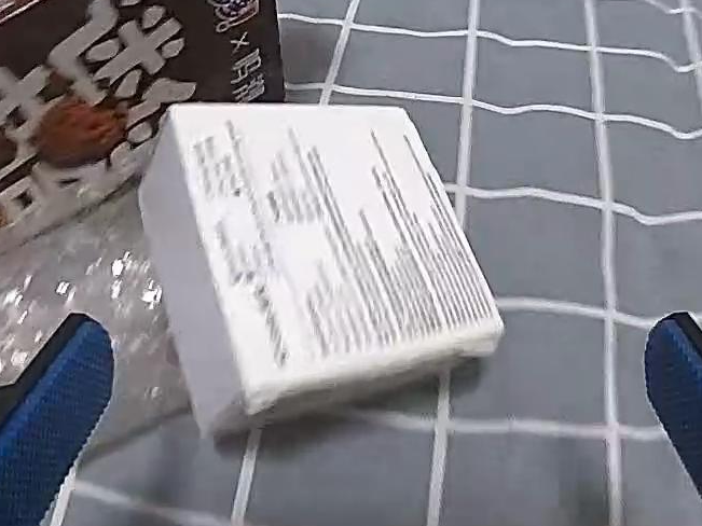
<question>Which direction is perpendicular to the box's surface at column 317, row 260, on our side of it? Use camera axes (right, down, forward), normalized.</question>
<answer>x=0.42, y=-0.43, z=-0.80</answer>
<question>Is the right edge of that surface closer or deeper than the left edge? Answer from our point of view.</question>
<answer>Deeper</answer>
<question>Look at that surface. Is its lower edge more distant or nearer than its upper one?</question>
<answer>Nearer</answer>
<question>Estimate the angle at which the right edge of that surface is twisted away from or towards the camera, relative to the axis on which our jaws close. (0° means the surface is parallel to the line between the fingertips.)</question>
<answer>27° away</answer>
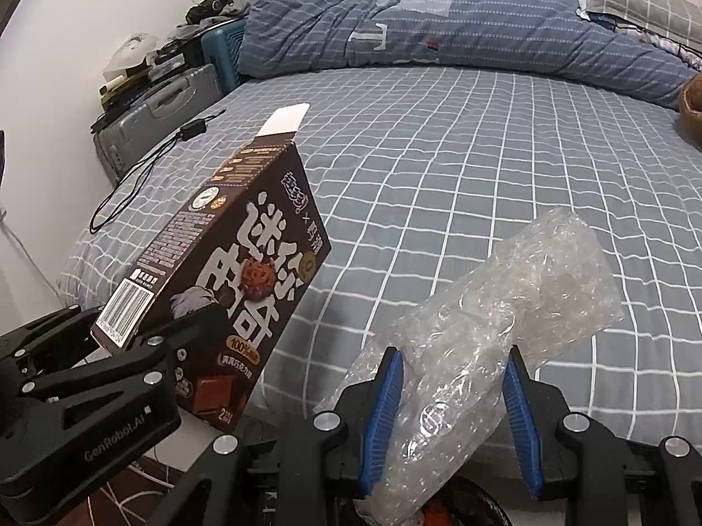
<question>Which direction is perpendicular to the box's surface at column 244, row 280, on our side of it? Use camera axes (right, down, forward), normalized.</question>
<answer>x=0.85, y=0.13, z=-0.51</answer>
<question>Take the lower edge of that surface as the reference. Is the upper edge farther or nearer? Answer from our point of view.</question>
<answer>Nearer</answer>
